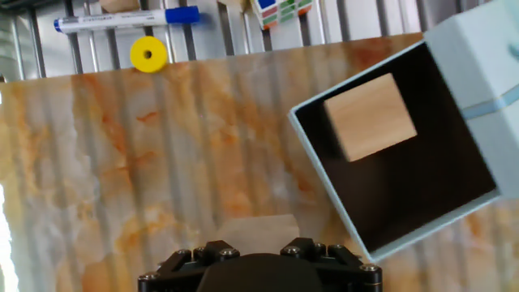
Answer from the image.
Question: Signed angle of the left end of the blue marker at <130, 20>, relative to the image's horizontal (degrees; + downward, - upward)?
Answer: 4

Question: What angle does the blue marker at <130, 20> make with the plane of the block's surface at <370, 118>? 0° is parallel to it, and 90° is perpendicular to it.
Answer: 0°.

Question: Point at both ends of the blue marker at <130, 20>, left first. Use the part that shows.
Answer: <54, 26> and <199, 14>

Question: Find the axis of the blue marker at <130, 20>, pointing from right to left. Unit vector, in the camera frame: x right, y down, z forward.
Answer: (-1.00, 0.07, 0.04)

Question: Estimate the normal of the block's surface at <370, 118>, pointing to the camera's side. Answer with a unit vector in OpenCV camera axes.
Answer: (-0.05, 0.02, -1.00)

